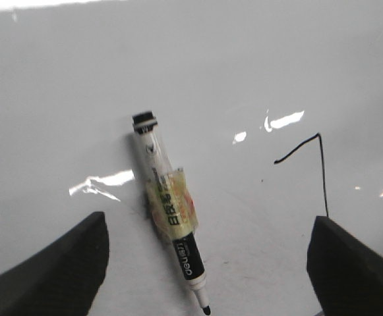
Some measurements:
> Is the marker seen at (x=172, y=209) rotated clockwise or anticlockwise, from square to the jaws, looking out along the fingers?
anticlockwise
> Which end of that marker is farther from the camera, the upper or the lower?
lower
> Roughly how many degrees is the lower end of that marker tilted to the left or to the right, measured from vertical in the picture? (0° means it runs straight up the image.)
right by 19 degrees
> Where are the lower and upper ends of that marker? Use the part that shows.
(x=208, y=315) and (x=139, y=114)
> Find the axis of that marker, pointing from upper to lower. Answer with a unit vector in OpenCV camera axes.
x=0.31, y=0.94, z=0.13
